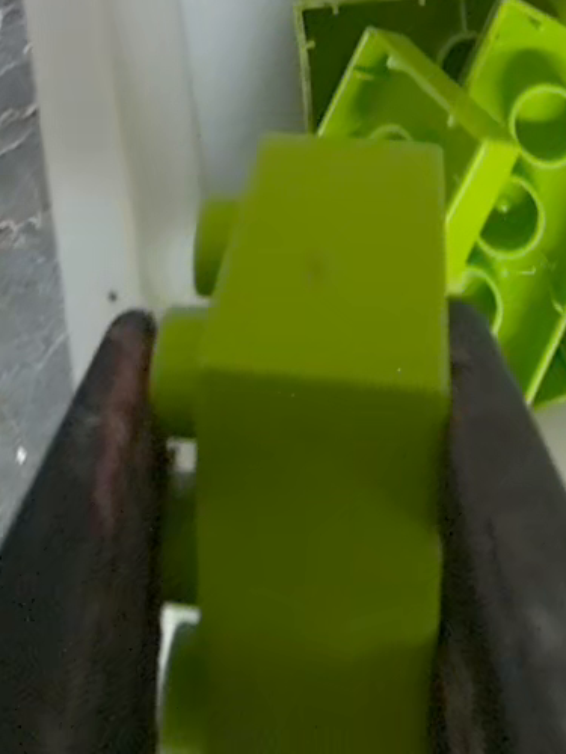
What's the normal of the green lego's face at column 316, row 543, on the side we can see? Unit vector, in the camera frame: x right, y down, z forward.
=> x=-0.07, y=0.51, z=-0.86
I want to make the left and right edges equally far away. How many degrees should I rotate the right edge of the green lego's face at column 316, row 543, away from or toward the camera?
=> Turn it away from the camera by 3°
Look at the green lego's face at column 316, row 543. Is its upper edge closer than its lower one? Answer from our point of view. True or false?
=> True
